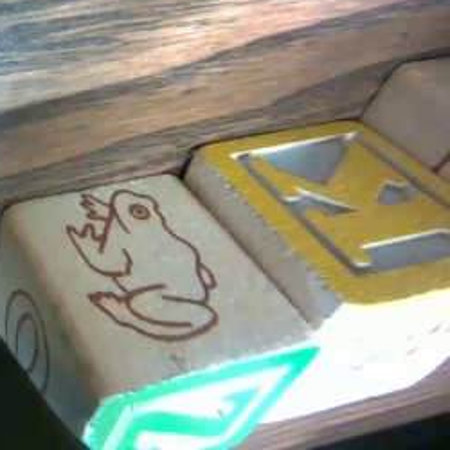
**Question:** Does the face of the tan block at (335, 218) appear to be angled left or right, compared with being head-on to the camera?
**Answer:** Right

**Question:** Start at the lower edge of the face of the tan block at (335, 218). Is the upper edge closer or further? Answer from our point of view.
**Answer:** Further

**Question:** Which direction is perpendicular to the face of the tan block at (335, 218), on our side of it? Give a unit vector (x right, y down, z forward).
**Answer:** (0.34, -0.67, -0.66)

